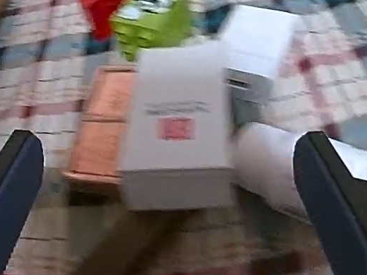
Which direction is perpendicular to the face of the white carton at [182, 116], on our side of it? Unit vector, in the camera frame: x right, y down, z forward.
x=-0.13, y=-0.65, z=-0.75

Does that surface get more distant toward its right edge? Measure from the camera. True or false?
false

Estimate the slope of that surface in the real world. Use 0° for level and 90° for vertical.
7°

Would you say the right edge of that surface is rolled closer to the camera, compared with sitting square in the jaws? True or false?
true

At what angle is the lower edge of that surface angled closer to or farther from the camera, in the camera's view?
44° closer

